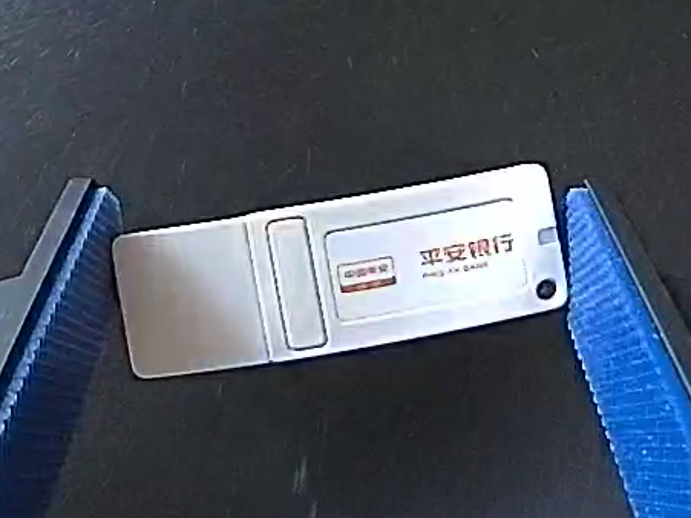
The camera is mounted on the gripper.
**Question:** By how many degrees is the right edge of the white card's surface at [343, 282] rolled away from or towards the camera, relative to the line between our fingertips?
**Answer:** 0°

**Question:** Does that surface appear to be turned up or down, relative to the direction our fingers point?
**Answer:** Up

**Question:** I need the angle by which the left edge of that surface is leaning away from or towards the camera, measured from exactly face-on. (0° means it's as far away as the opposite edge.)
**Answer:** 1° towards

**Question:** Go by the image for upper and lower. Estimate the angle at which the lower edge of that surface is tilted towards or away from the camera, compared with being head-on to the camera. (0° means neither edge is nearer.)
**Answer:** 7° away

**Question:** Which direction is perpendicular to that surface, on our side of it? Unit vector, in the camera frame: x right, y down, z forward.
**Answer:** x=0.03, y=0.09, z=-1.00

